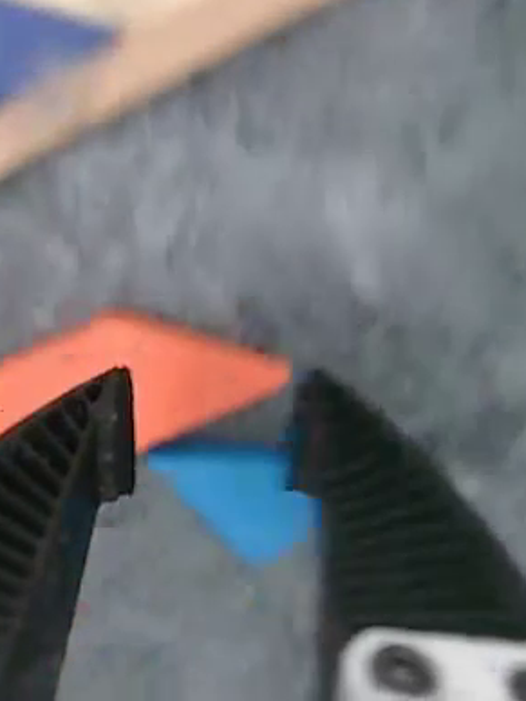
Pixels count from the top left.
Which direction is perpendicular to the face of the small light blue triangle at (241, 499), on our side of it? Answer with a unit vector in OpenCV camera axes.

[0.17, 0.49, -0.85]

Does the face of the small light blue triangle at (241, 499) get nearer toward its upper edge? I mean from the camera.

Yes.

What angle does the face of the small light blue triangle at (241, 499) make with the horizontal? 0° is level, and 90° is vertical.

4°.

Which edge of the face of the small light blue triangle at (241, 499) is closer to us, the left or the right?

The left edge.

